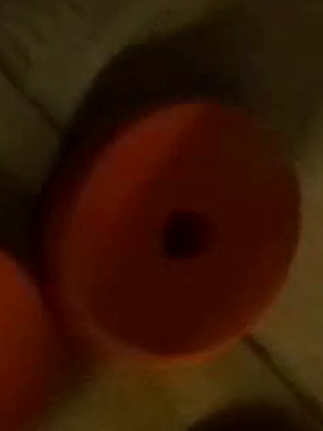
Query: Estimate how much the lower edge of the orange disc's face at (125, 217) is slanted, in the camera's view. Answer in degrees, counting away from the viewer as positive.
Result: -1
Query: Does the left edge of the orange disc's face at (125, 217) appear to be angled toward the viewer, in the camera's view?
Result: yes
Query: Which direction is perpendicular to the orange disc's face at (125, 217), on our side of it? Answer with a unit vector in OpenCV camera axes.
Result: [0.44, -0.01, -0.90]
